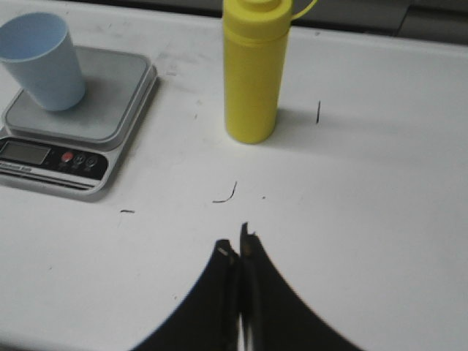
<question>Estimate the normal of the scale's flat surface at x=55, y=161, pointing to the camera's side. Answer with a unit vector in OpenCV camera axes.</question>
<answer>x=-0.02, y=-0.44, z=-0.90</answer>
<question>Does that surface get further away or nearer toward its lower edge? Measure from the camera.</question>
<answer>nearer</answer>
